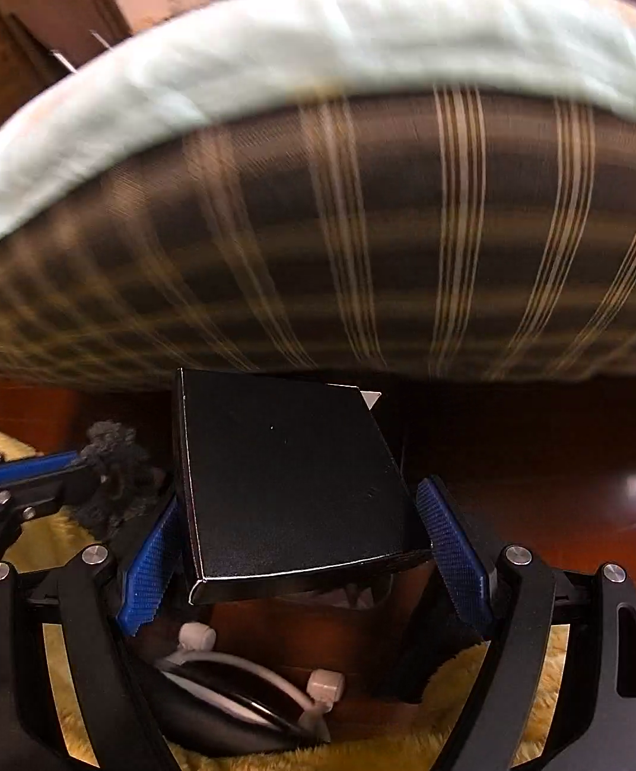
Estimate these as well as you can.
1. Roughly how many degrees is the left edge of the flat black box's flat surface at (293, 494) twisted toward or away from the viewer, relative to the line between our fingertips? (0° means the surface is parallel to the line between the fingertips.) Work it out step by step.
Normal (right, down, forward): (0.31, -0.69, -0.66)
Line between the fingertips: (1.00, 0.00, 0.04)
Result: 16° toward.
